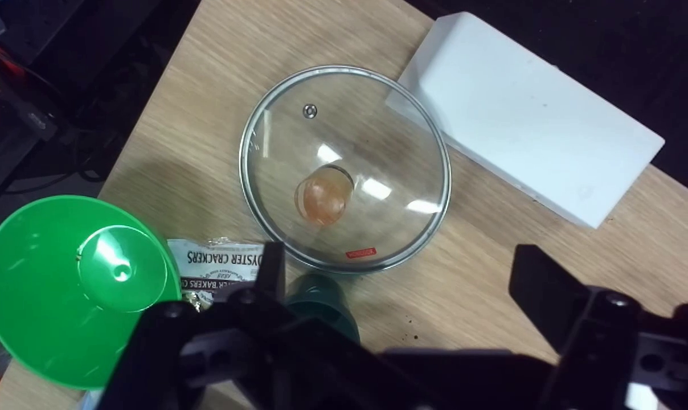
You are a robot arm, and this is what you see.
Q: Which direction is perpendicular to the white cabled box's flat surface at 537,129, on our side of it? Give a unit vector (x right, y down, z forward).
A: [0.01, 0.16, -0.99]
